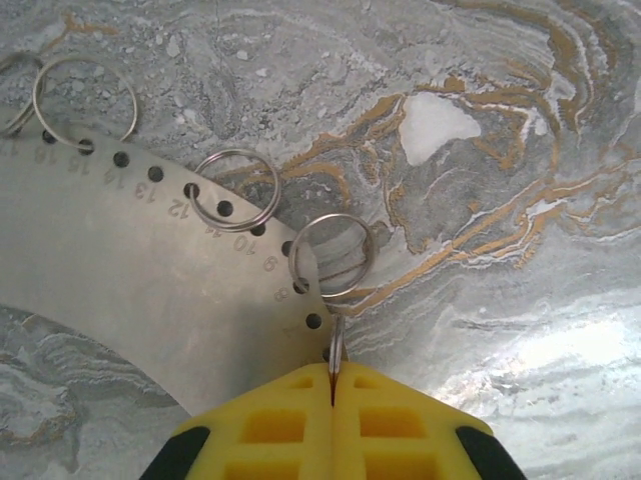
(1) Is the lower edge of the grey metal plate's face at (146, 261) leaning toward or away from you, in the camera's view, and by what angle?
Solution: away by 5°
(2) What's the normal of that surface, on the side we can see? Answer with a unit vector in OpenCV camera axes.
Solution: [-0.01, 0.03, -1.00]
